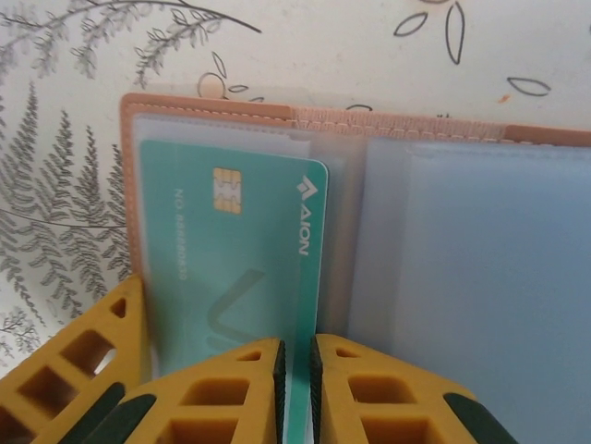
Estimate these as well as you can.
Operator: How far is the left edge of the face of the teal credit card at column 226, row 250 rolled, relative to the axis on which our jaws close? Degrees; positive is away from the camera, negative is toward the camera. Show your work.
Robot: Normal (right, down, forward): x=-0.40, y=0.21, z=-0.89
Line between the fingertips: x=1.00, y=-0.01, z=-0.01
Result: 24
